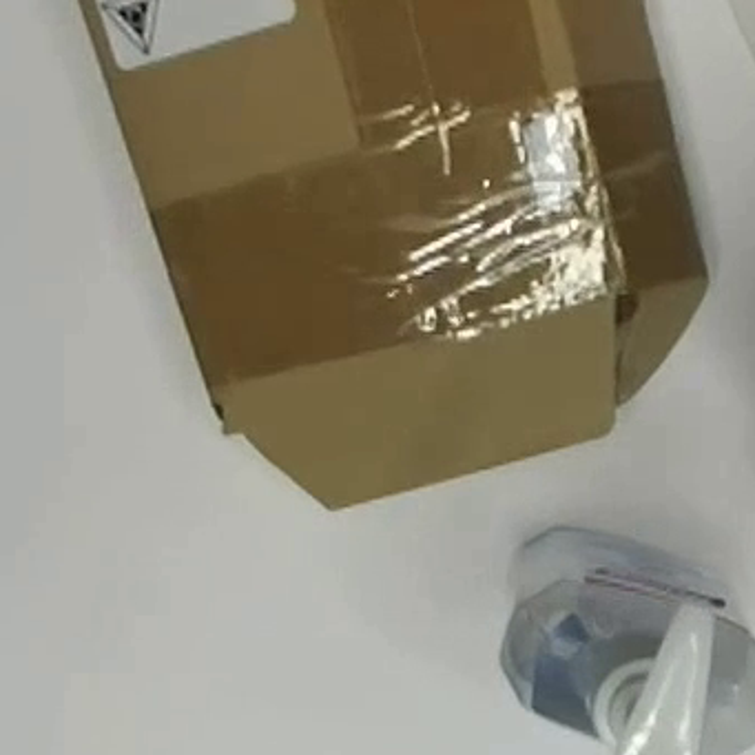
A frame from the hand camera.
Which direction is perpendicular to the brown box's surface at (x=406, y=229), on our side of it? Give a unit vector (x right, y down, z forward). (-0.19, 0.11, -0.98)
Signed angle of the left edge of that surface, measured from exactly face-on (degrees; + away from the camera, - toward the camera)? 10
